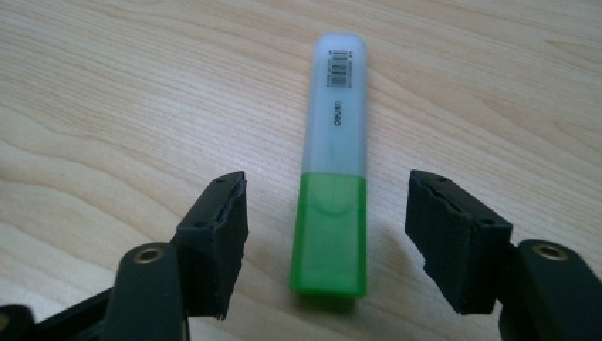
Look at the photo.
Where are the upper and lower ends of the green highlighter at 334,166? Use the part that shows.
339,34 and 329,295
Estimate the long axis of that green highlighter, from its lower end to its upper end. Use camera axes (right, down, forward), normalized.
x=0.08, y=-0.88, z=0.46
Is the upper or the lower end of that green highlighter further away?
The upper end
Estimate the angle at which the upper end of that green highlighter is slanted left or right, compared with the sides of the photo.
2° right
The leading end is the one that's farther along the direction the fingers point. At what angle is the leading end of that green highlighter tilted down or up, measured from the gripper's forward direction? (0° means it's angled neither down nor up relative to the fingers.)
45° up
